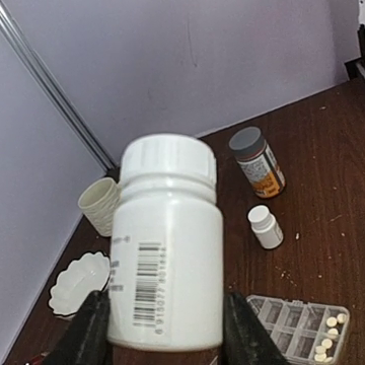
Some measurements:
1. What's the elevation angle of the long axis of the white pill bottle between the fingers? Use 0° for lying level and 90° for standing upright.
26°
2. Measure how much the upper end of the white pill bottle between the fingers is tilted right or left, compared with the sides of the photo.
2° right
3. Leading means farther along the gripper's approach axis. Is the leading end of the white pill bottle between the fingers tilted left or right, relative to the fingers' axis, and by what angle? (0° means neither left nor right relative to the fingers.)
2° right
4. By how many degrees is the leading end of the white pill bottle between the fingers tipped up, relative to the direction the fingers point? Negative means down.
34
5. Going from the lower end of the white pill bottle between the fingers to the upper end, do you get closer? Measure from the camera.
no
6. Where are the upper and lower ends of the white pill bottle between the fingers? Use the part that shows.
<171, 134> and <162, 351>
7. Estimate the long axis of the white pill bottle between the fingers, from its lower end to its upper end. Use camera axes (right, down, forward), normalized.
[0.02, -0.92, 0.40]
